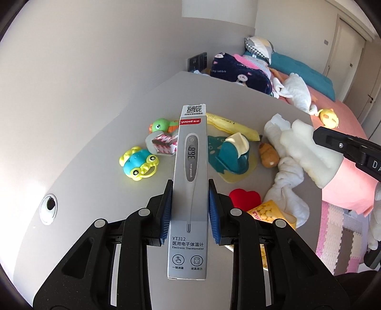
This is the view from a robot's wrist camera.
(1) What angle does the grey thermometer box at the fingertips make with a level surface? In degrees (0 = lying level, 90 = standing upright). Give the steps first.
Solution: Ends: lower 185,279; upper 194,103
Axis, upper to lower (right, down, forward): x=-0.05, y=0.87, z=-0.49
Up: x=0.02, y=-0.60, z=-0.80
Result: 7 deg
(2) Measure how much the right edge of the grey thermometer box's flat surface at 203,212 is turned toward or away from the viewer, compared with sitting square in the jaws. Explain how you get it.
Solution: Normal (right, down, forward): x=-0.11, y=-0.49, z=-0.86
Line between the fingertips: x=1.00, y=0.01, z=0.01
Result: 7 deg toward the viewer
